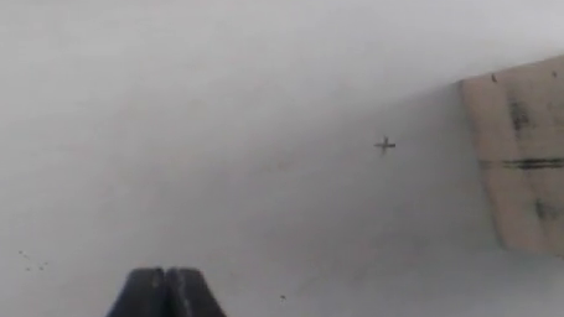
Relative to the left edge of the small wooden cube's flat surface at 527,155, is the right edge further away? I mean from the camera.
no
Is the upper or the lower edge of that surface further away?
lower
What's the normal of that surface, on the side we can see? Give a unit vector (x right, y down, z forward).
[-0.92, 0.28, -0.26]
